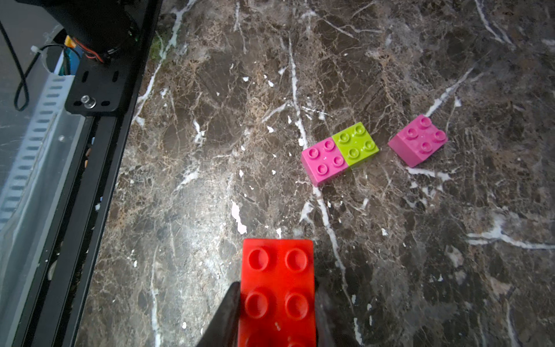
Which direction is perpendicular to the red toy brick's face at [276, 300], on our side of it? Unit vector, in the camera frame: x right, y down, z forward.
[-0.01, -0.29, -0.96]

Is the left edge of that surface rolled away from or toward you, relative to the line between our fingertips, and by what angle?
1° away from me

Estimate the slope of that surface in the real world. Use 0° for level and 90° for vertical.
3°

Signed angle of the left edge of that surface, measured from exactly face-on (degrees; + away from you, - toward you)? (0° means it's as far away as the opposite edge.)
1

